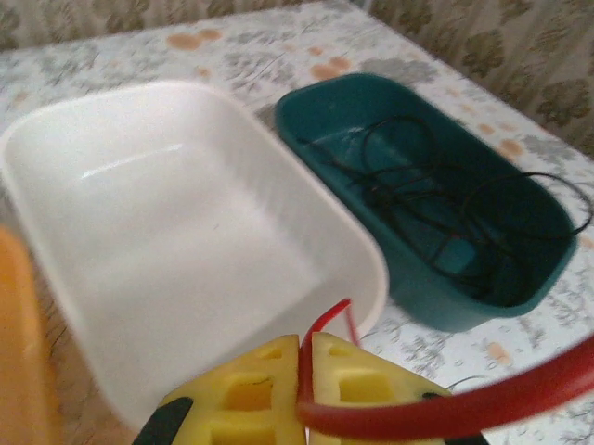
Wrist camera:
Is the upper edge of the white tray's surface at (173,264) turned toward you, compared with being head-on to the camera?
Nope.

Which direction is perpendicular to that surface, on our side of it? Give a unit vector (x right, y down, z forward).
(0.21, -0.59, -0.78)

